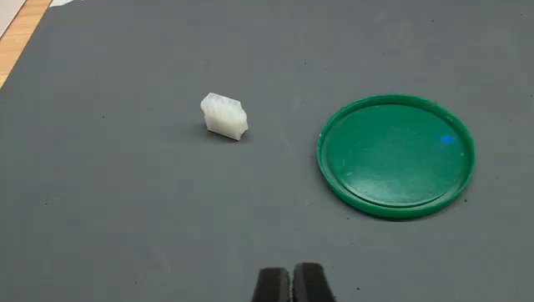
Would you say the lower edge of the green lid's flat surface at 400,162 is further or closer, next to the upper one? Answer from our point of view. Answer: closer
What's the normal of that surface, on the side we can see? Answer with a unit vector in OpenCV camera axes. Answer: (-0.14, -0.65, -0.75)
